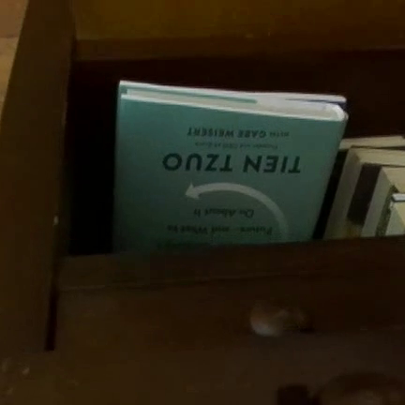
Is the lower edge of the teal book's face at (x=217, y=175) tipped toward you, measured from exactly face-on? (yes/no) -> no
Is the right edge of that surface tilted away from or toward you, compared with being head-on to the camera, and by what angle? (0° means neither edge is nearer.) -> away by 7°
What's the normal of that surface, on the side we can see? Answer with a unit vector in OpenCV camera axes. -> x=0.10, y=0.52, z=-0.85
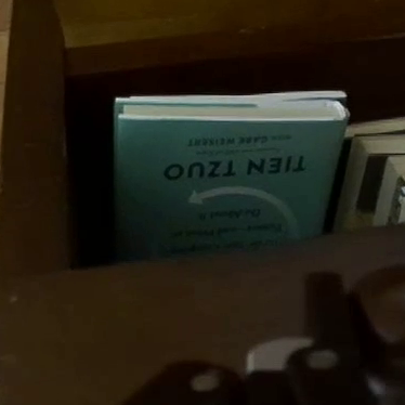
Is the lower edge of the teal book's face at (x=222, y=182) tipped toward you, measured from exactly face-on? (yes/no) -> no
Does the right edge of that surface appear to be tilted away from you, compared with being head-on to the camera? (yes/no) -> yes
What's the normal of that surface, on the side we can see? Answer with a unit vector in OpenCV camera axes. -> x=0.14, y=0.59, z=-0.80
